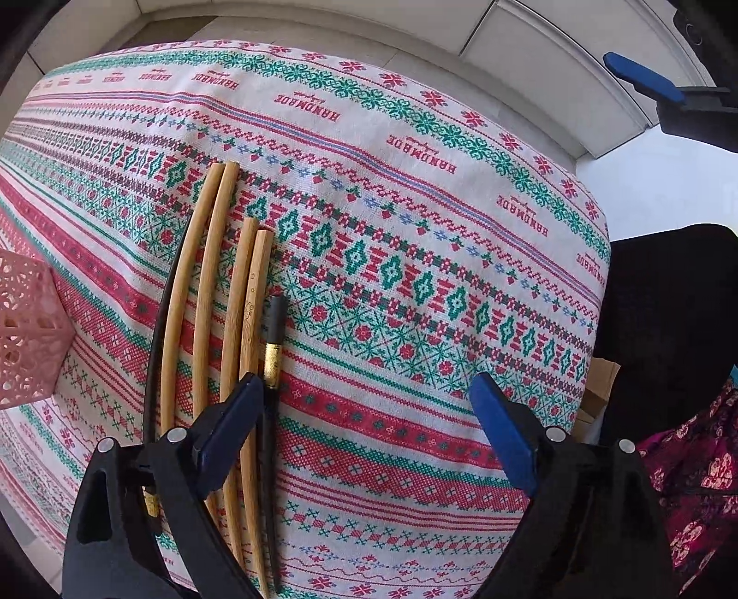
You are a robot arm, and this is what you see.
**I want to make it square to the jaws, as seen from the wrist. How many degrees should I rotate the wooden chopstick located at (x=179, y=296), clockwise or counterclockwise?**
turn it 11° counterclockwise

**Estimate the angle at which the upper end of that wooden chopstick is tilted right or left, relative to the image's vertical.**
11° right

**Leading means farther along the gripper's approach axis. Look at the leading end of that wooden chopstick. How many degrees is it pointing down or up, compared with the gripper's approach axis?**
70° up

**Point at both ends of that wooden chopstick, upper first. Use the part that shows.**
(x=219, y=162) and (x=168, y=434)

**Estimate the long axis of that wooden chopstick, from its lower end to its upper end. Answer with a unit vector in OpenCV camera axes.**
(0.18, -0.98, 0.10)

